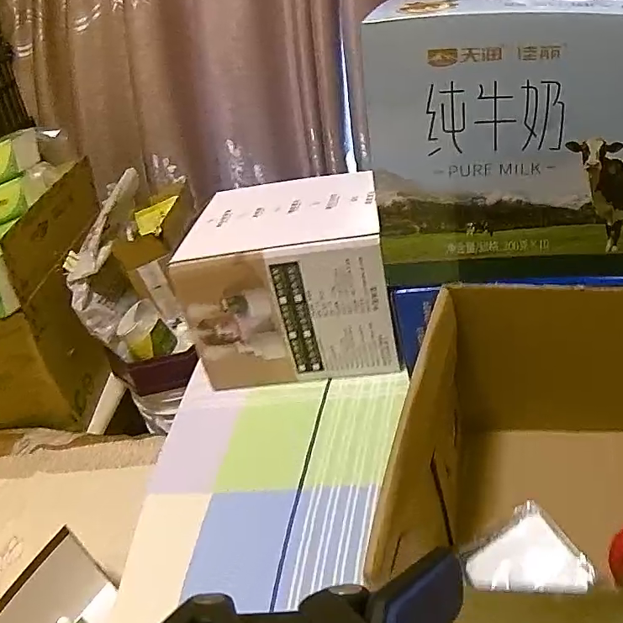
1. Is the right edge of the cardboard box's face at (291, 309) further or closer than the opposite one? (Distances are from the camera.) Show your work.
Normal (right, down, forward): x=-0.17, y=0.56, z=-0.81
Result: Closer.
